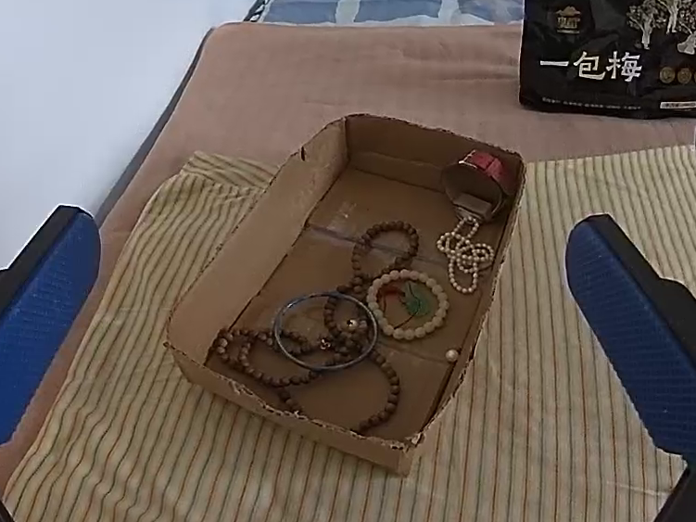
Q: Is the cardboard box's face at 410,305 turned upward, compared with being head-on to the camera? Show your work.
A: Normal (right, down, forward): [-0.03, -0.62, -0.78]
Result: yes
